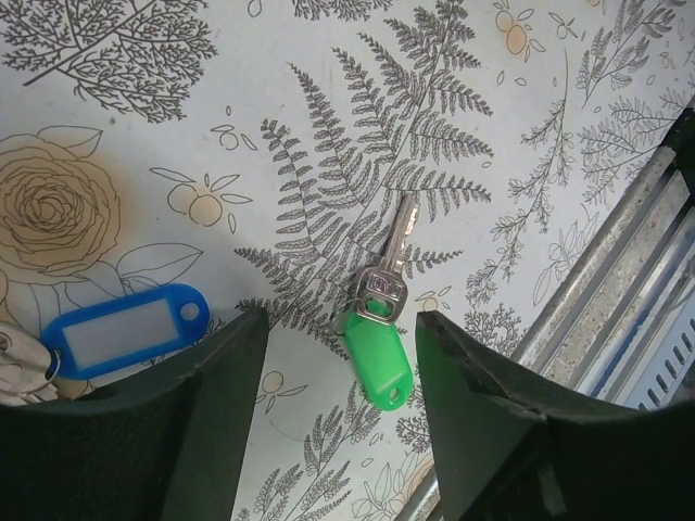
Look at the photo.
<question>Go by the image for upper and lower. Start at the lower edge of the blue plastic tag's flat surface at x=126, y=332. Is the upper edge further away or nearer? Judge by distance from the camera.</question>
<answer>nearer</answer>
